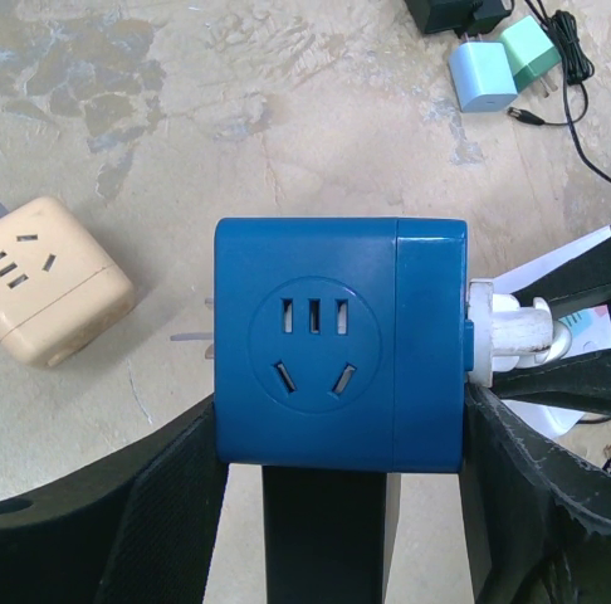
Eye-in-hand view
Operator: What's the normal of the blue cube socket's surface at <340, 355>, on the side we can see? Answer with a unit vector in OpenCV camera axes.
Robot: [-0.23, 0.02, -0.97]
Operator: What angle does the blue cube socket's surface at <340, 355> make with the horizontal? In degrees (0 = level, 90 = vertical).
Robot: 32 degrees.
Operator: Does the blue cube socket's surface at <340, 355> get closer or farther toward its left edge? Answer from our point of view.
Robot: Farther.
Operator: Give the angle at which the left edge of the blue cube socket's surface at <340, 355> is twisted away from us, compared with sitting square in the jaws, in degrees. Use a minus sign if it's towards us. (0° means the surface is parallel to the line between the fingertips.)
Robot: 6
